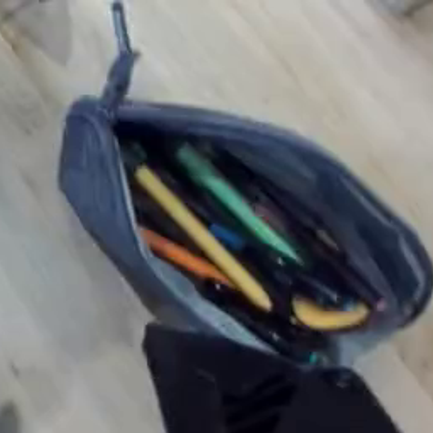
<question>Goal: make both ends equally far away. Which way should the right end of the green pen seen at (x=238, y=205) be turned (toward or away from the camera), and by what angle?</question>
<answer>turn it away from the camera by 2 degrees</answer>
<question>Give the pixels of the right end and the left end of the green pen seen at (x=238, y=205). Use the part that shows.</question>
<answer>(x=299, y=265) and (x=179, y=148)</answer>
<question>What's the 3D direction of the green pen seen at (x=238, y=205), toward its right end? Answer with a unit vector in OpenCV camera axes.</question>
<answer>x=0.70, y=0.72, z=-0.04</answer>
